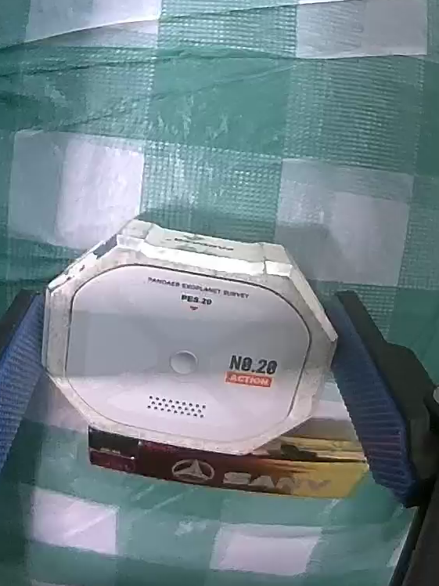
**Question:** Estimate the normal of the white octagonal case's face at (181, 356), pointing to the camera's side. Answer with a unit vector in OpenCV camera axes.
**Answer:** (0.00, 0.36, -0.93)

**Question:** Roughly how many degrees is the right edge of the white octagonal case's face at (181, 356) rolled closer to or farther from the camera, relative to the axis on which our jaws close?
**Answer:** Closer by 4 degrees

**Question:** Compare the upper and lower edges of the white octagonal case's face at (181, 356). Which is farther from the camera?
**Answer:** Lower

